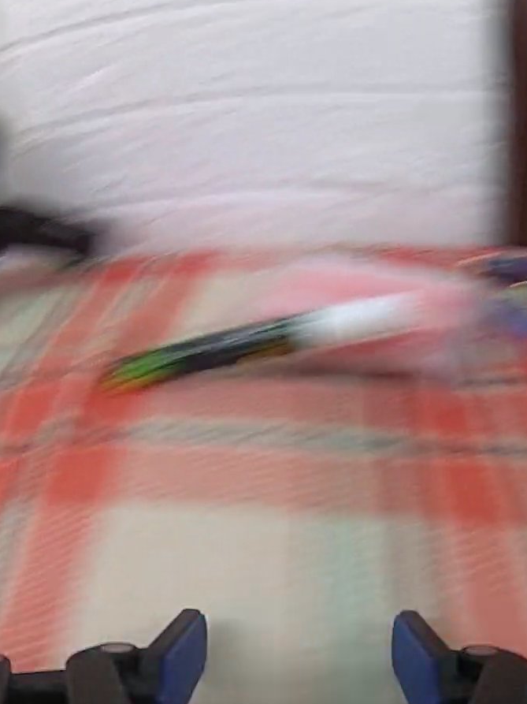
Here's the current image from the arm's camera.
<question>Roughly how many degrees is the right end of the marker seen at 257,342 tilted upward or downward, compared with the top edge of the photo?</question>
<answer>Up by 13°.</answer>
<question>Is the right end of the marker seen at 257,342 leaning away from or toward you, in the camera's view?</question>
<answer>Toward.</answer>
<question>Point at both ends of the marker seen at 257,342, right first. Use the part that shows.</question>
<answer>414,310 and 102,381</answer>
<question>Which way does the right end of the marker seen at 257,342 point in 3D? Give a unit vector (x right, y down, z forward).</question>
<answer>x=0.92, y=-0.20, z=-0.33</answer>
